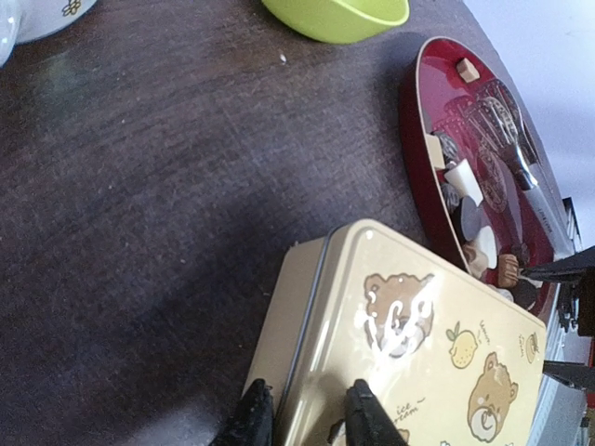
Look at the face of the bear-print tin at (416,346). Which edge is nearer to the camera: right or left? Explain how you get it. Normal (right, down, forward): (0.45, -0.18, -0.88)
Result: left
